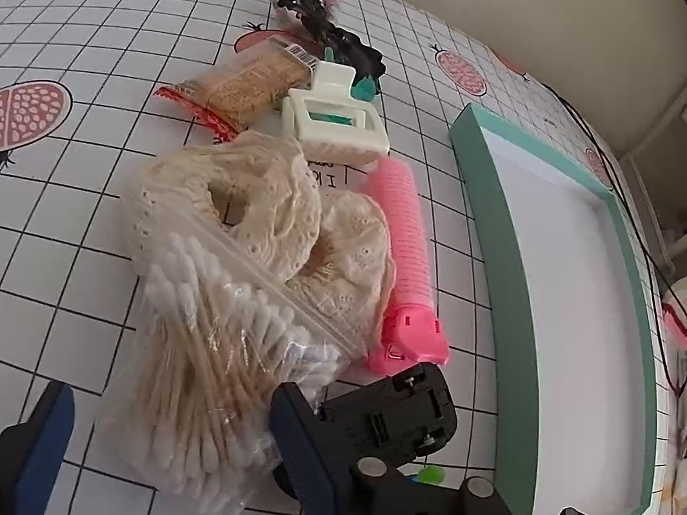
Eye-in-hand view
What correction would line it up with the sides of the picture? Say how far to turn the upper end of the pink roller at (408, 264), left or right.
turn it right by 6°

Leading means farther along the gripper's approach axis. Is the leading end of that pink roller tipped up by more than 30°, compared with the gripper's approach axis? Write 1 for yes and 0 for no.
1

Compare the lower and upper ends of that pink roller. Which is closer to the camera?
the lower end

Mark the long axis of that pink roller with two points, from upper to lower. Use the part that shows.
(390, 156) and (414, 374)

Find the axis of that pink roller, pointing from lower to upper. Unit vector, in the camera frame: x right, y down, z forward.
[-0.02, -0.86, 0.51]

